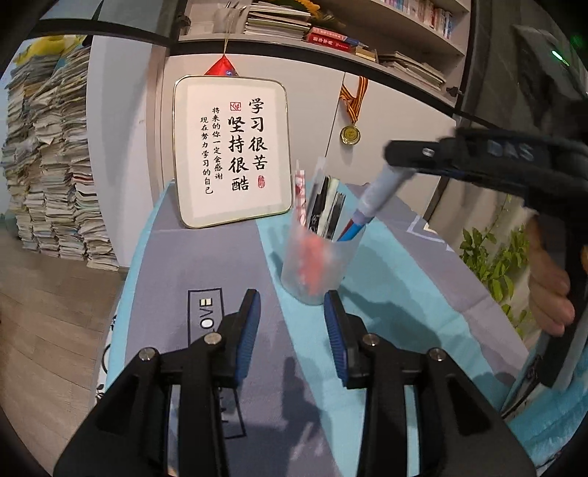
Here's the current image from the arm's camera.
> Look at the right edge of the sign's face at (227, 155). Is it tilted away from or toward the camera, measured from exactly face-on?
Away from the camera.
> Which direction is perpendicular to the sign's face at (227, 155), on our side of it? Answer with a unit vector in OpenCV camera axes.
[0.53, 0.19, -0.82]
